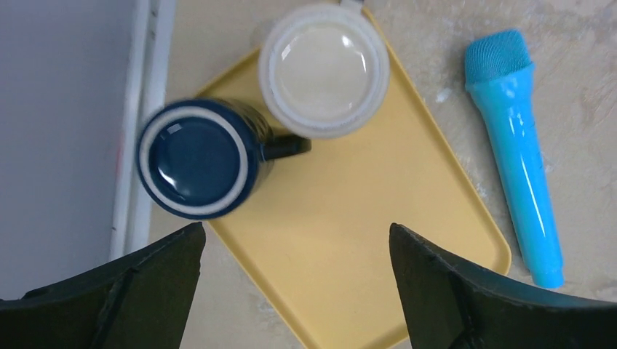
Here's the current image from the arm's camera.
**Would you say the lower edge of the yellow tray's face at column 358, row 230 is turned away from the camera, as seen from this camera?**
Yes

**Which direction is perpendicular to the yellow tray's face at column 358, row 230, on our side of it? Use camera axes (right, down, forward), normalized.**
(-0.02, 0.18, -0.98)

